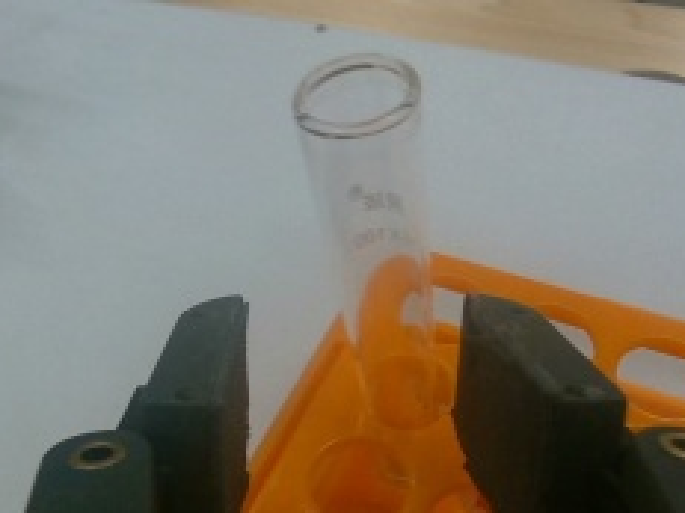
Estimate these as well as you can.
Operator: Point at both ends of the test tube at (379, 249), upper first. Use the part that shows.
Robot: (347, 57) and (408, 428)
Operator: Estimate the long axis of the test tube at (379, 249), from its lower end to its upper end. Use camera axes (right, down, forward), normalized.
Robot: (-0.16, -0.65, -0.74)
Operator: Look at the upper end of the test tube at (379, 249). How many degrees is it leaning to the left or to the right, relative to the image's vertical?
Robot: left by 9 degrees
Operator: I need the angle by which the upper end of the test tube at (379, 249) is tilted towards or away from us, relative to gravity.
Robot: towards by 3 degrees
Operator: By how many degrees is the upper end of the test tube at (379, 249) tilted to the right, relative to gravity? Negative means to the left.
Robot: -6
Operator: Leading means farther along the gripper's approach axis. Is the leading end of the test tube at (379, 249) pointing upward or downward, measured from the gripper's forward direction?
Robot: down
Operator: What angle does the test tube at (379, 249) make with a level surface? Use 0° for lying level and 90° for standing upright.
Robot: 84 degrees
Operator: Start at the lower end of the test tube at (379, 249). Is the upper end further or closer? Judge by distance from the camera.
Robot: closer
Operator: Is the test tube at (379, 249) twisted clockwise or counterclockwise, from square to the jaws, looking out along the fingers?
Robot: CCW
